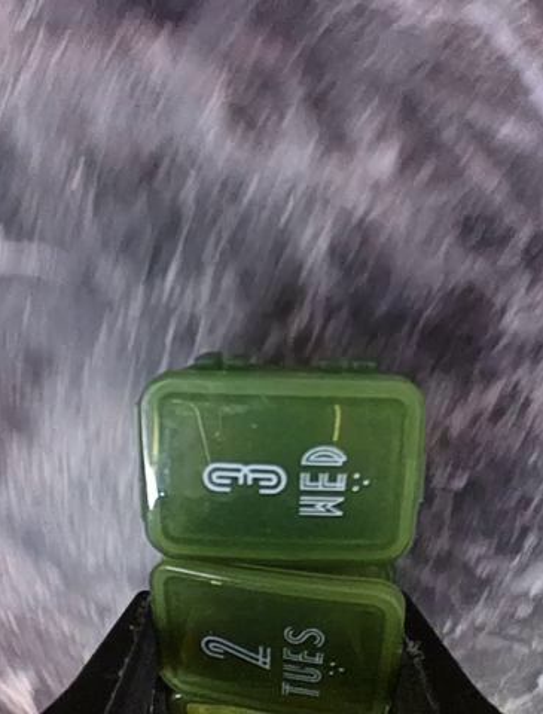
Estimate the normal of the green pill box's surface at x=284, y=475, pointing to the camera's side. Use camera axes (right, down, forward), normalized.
x=-0.07, y=0.03, z=-1.00
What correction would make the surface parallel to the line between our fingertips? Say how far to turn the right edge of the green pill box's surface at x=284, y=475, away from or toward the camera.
turn it away from the camera by 4 deg
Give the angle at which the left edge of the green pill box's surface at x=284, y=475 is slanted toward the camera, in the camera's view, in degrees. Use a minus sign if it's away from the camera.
-3
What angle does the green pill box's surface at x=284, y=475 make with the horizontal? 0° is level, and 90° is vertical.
5 deg
